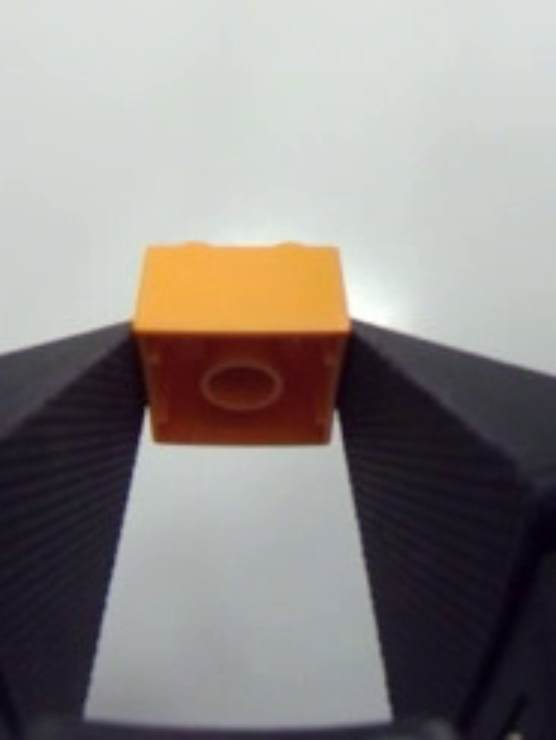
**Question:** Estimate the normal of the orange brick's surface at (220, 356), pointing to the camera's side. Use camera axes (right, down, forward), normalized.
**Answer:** (0.02, 0.73, -0.69)

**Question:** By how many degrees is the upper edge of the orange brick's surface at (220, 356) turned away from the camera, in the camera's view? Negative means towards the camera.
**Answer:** -46

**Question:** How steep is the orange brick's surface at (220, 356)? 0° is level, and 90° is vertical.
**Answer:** 73 degrees

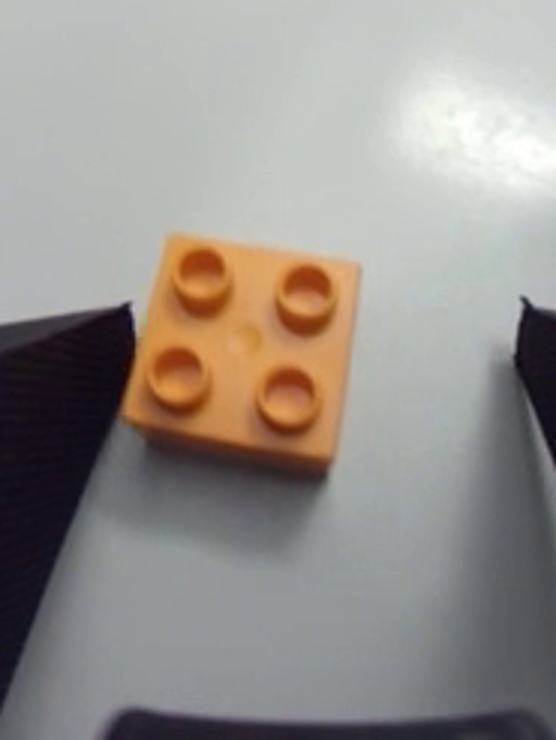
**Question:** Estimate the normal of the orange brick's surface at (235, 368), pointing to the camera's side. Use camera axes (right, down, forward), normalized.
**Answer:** (-0.01, -0.22, -0.98)

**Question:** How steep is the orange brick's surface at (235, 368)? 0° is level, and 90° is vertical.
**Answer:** 3 degrees

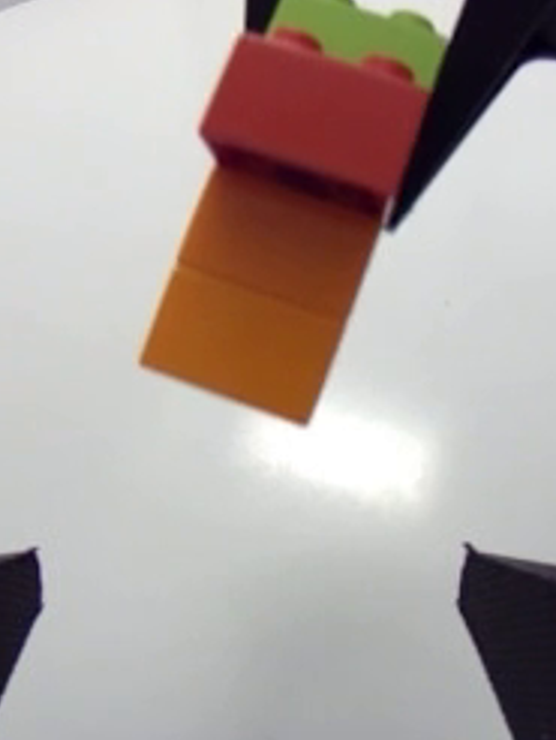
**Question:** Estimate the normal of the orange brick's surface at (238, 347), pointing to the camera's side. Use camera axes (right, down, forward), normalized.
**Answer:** (-0.11, 0.07, -0.99)

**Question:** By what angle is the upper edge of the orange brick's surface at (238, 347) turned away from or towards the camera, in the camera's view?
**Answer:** Towards by 2 degrees

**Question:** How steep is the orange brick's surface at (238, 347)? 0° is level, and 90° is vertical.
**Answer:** 44 degrees

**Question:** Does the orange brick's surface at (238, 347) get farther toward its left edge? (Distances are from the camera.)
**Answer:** Yes

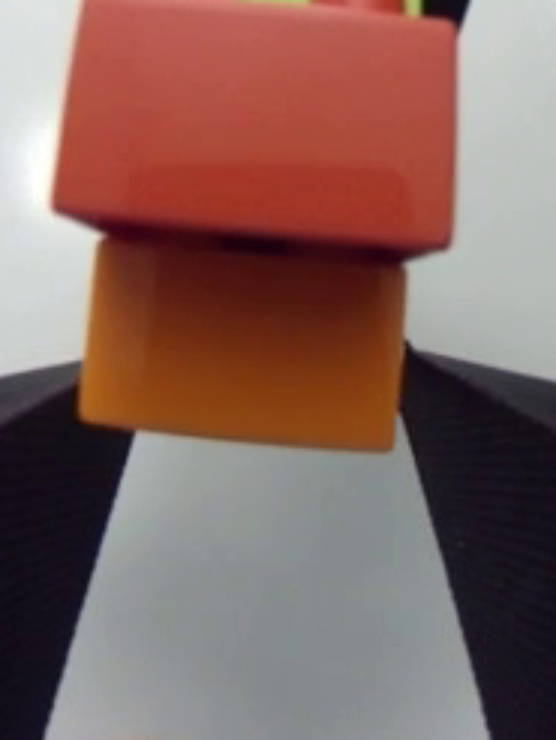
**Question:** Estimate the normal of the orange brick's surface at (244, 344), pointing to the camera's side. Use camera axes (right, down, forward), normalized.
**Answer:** (0.00, 0.17, -0.99)

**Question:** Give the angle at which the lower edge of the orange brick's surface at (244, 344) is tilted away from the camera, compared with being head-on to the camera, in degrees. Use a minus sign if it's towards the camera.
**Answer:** 7

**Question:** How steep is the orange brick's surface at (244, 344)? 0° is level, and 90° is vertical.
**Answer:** 25 degrees

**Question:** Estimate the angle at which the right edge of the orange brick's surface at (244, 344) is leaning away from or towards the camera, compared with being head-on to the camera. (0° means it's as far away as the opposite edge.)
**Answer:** Towards by 3 degrees

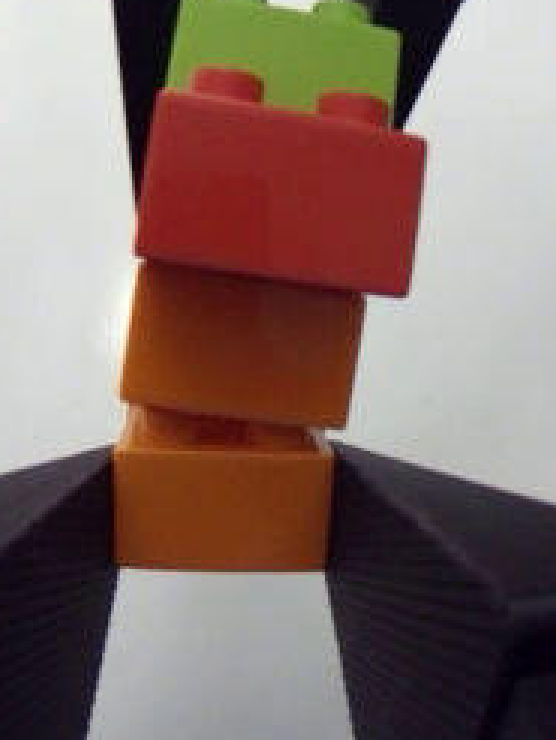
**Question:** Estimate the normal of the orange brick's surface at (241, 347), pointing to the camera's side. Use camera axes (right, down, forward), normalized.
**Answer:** (0.13, 0.24, -0.96)

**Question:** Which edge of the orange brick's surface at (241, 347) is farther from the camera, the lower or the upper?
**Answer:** Lower

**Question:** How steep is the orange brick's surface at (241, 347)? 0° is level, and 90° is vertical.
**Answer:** 42 degrees

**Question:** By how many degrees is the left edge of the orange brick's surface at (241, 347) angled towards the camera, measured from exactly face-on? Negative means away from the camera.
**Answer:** 5

